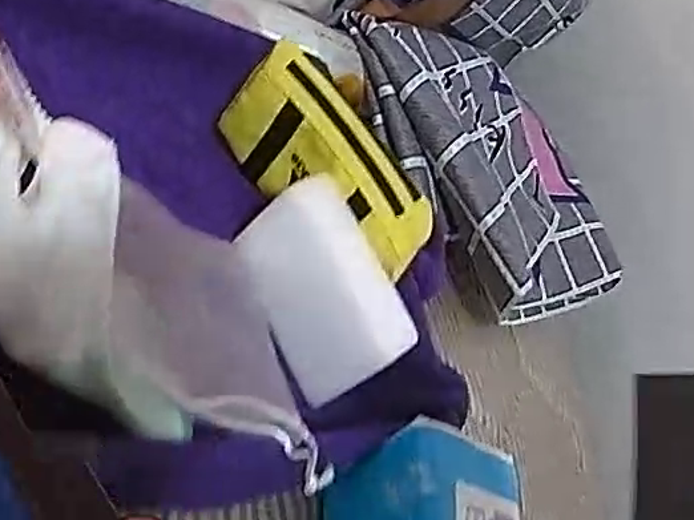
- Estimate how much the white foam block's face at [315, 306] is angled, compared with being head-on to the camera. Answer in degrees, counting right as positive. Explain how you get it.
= Normal (right, down, forward): (-0.44, 0.23, -0.87)
Result: -30
